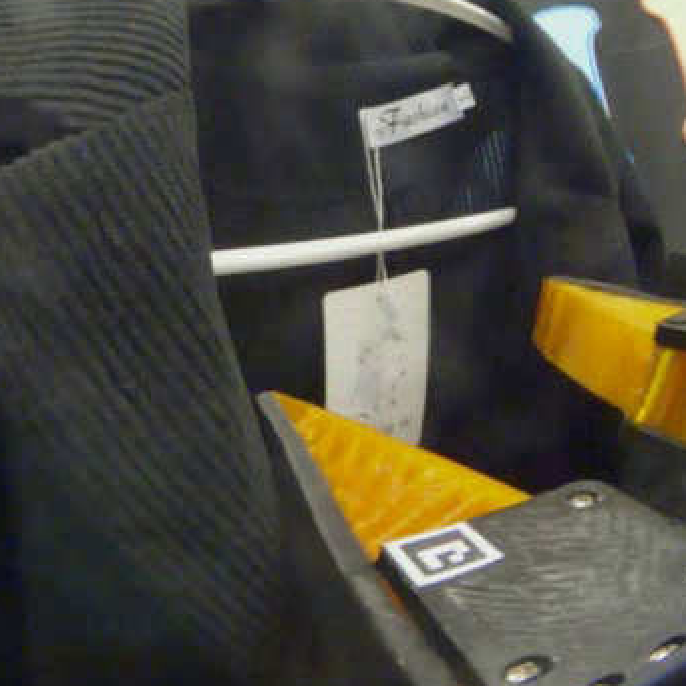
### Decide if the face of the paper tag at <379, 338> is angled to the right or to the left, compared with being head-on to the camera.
Right.

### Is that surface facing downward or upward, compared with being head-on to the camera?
Down.

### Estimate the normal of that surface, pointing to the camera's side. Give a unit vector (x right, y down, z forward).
x=0.50, y=0.39, z=-0.78

